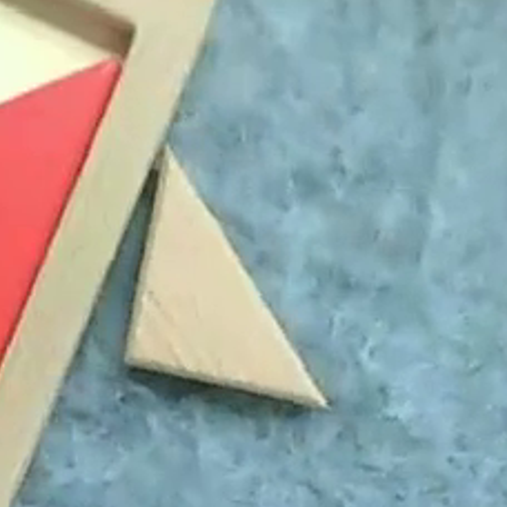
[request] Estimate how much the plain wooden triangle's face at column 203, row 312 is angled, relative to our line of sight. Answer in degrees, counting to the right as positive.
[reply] 5
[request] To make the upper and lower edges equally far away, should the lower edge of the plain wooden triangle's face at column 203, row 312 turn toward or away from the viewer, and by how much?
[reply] Turn it away from the viewer by 4 deg.
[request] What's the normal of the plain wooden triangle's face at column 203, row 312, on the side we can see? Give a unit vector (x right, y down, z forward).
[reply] [0.13, -0.13, -0.98]
